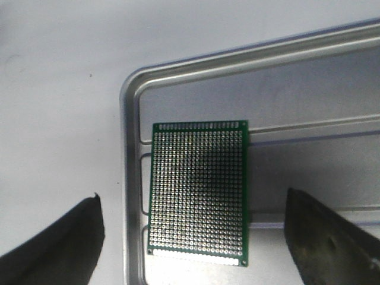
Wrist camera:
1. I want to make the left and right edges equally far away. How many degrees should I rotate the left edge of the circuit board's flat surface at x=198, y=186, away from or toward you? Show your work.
Normal (right, down, forward): [-0.32, -0.12, -0.94]
Result: turn it 17 degrees toward me
